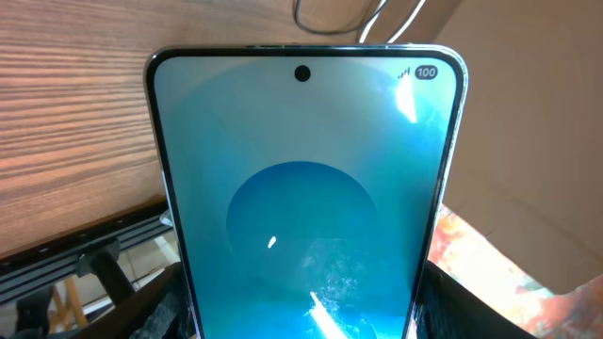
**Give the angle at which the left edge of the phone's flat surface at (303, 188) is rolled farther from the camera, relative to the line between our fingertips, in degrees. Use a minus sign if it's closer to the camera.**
1

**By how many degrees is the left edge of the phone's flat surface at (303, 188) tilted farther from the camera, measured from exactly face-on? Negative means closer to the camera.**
1

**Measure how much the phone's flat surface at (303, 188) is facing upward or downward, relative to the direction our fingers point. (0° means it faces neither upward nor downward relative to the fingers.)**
up by 3°

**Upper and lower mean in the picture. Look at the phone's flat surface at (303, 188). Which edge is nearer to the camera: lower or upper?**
upper

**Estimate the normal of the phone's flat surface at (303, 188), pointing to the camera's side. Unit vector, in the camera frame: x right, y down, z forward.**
[-0.03, 0.38, -0.92]

